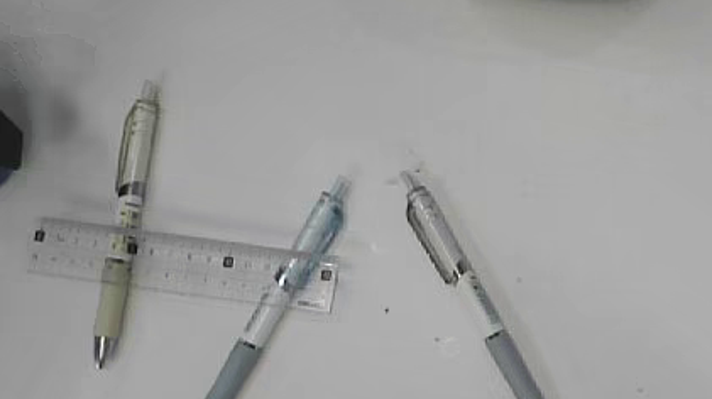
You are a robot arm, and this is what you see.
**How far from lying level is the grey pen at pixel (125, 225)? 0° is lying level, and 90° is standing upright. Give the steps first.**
Ends: upper (147, 81); lower (103, 368)
Axis, lower to upper (right, down, forward): [0.13, -0.96, 0.24]
Up: [-0.31, -0.25, -0.92]
Result: 1°

